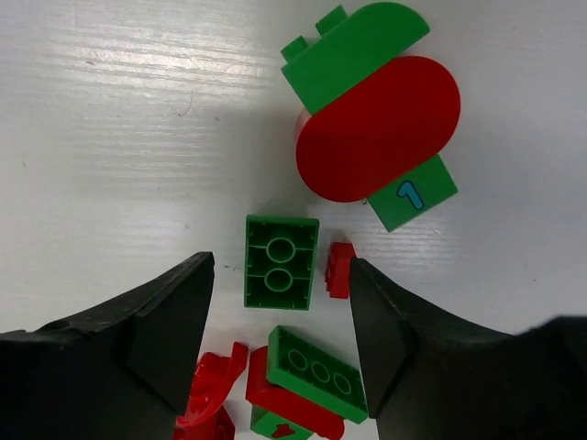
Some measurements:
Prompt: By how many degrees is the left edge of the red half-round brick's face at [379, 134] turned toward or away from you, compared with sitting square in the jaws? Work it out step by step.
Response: Normal (right, down, forward): [0.02, 0.42, -0.91]
Line between the fingertips: [1.00, 0.01, -0.01]
Result: 1° toward

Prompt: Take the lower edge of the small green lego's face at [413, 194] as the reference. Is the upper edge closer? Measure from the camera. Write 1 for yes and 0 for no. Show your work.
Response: Normal (right, down, forward): [0.01, 0.40, -0.91]
Result: 1

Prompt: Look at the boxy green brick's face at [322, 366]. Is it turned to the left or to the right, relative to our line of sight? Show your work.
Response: Normal (right, down, forward): [0.60, -0.71, -0.36]
Result: Right

